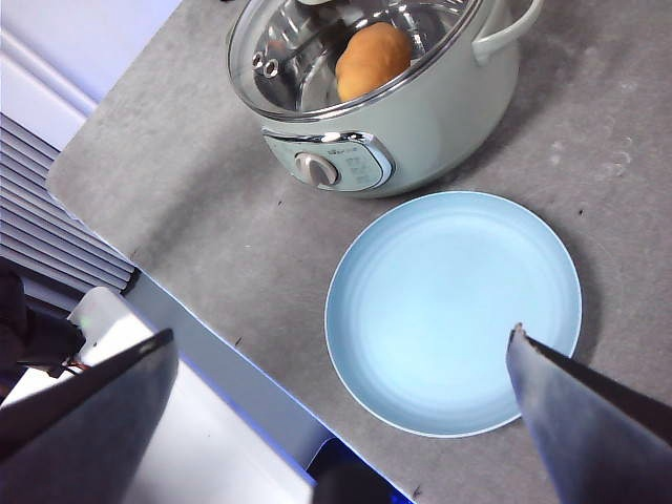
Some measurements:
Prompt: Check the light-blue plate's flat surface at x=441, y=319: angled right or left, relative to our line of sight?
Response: left

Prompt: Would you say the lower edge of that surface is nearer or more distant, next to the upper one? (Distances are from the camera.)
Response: nearer

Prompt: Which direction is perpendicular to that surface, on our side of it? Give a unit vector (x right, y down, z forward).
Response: (-0.42, -0.40, -0.81)

